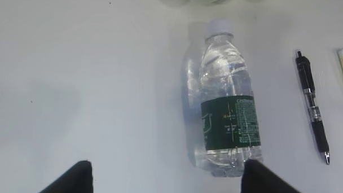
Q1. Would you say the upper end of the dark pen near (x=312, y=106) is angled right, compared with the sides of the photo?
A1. no

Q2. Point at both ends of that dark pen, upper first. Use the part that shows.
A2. (x=299, y=51) and (x=326, y=164)

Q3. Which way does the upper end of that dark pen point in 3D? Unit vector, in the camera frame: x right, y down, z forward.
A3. x=-0.15, y=-0.97, z=0.20

